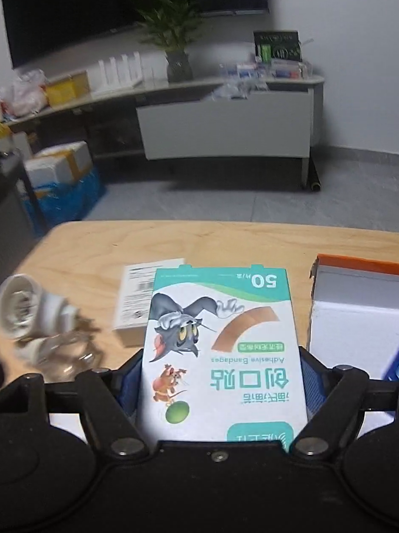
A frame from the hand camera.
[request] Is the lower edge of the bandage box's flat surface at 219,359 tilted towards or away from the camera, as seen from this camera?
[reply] towards
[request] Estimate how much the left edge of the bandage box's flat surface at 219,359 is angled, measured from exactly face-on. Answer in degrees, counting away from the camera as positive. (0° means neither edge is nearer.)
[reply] 1
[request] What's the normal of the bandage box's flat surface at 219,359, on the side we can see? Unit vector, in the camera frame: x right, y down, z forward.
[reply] (-0.06, -0.68, -0.73)
